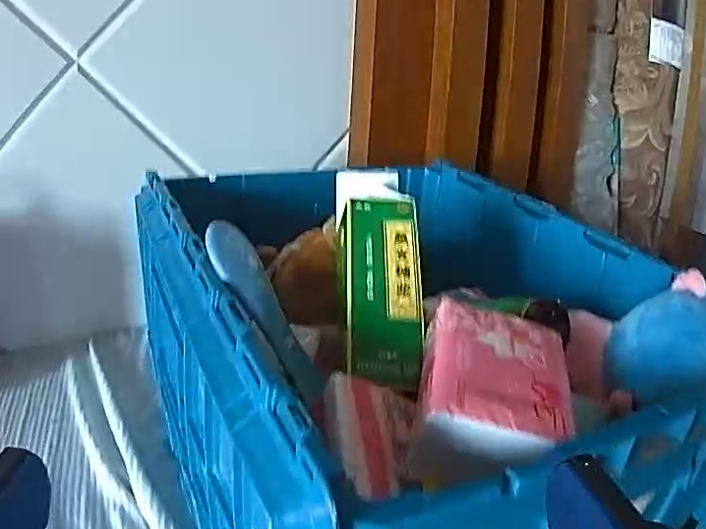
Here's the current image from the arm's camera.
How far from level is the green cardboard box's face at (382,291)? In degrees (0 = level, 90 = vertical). 36°
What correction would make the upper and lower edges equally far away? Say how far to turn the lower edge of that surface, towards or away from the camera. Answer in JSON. {"turn": "away", "degrees": 30}
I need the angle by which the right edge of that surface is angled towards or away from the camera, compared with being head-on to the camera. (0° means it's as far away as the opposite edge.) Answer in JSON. {"direction": "away", "degrees": 8}
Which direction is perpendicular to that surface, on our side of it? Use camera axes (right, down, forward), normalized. (0.08, -0.53, -0.84)
